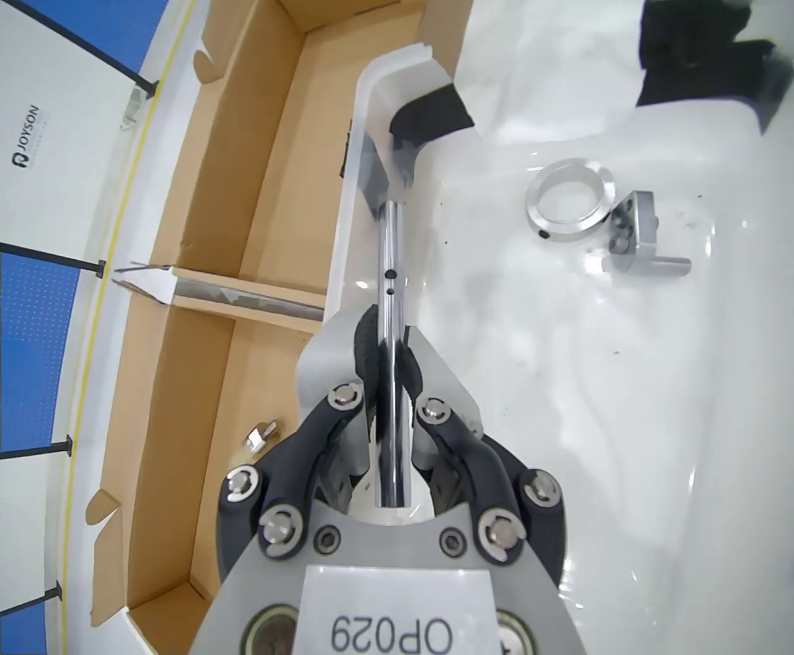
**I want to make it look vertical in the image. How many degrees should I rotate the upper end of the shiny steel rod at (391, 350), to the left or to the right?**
0 deg

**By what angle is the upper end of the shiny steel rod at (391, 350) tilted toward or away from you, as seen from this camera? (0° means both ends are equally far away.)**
Away from me by 14 deg

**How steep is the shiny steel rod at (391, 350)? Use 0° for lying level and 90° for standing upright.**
6 deg

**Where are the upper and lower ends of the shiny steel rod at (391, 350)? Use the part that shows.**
(390, 200) and (391, 507)

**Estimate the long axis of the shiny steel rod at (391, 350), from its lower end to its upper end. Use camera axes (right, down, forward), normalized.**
x=-0.01, y=-0.97, z=0.26

